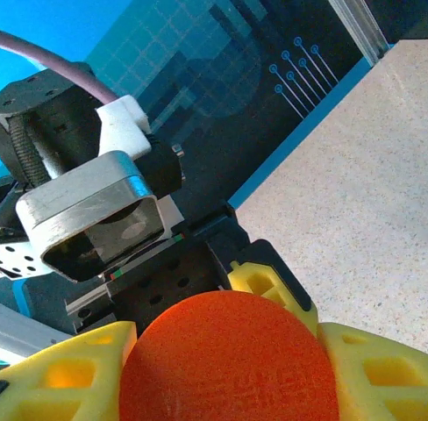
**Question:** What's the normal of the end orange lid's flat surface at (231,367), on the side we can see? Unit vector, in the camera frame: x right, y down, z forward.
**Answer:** [-0.05, -0.63, -0.78]

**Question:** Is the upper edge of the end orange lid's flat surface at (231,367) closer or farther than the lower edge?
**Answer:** farther

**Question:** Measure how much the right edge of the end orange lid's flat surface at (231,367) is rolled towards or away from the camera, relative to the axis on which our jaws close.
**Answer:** 1 deg towards

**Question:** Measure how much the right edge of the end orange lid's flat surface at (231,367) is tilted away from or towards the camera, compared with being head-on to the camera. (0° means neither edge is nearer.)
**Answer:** 1 deg towards

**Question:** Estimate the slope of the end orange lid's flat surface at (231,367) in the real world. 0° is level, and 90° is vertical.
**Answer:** 42 deg

